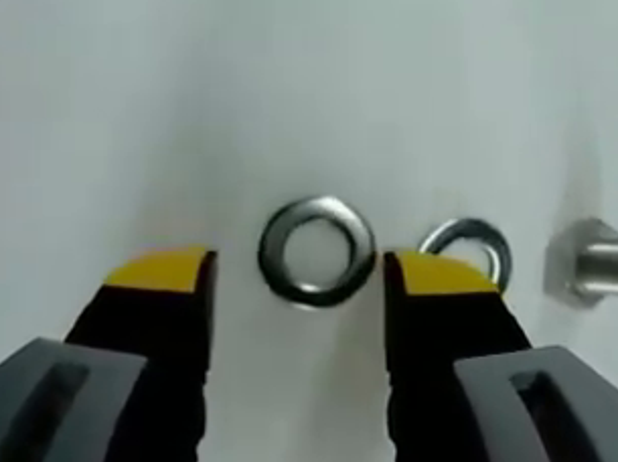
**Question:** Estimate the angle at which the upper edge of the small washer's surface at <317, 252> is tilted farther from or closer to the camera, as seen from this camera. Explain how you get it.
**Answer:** Normal (right, down, forward): x=0.03, y=0.04, z=-1.00
Result: 5° closer to the camera.

